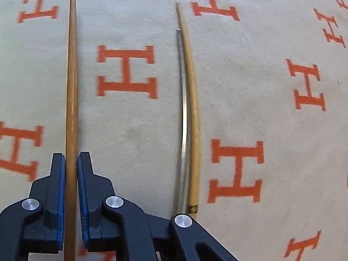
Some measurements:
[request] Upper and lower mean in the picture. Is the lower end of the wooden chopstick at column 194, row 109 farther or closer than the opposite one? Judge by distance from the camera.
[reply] closer
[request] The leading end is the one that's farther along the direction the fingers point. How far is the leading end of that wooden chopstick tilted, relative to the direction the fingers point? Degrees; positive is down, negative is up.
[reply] -60
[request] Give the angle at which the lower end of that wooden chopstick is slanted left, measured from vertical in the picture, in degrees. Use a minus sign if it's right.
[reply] -4
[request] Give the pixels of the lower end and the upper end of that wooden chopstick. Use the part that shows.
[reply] column 190, row 217 and column 177, row 2
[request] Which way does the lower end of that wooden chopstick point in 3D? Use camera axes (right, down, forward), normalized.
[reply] [0.02, 0.99, -0.17]
